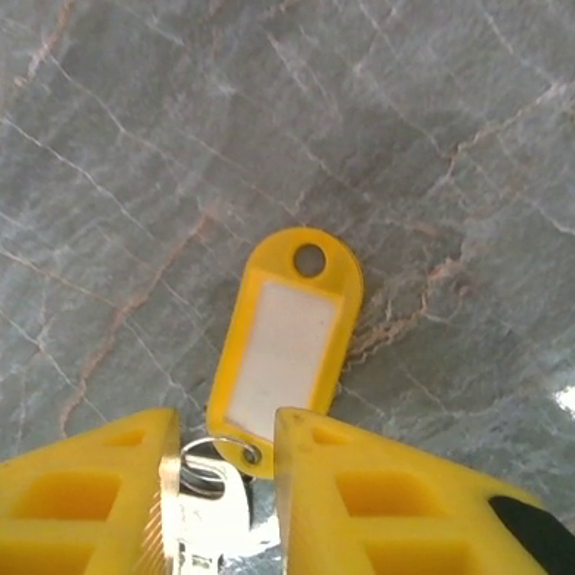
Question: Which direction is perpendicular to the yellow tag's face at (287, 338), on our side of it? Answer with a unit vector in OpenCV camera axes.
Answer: (-0.22, 0.15, -0.96)

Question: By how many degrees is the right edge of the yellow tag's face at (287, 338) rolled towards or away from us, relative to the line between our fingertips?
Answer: 18 deg towards us

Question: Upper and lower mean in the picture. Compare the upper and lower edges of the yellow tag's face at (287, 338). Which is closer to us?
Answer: the upper edge

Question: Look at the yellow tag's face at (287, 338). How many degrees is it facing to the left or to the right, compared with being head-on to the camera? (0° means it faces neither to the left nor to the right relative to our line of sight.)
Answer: 13 deg to the left

